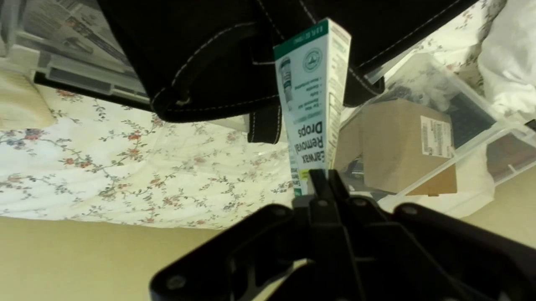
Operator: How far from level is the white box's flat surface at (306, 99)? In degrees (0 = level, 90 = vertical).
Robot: 77 degrees
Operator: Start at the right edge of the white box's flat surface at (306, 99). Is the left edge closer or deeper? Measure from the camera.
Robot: deeper
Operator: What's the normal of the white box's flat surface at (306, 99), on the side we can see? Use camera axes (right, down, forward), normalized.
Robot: [-0.73, 0.06, -0.68]
